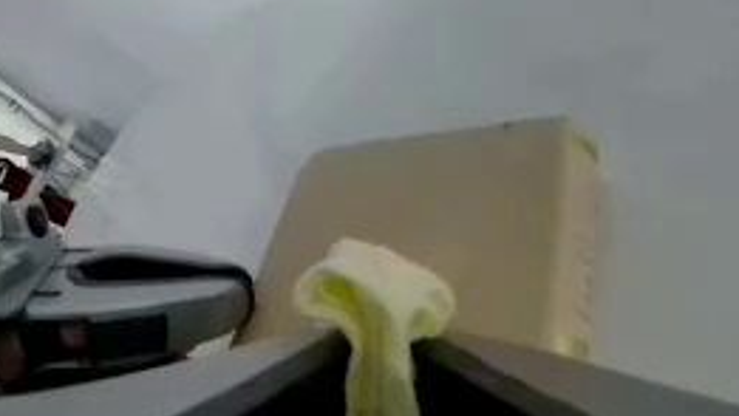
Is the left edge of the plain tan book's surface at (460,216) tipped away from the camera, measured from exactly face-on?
Yes.
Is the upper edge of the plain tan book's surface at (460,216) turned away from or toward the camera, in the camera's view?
Away.
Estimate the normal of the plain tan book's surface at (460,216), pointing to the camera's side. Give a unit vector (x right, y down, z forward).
(-0.58, -0.43, -0.70)
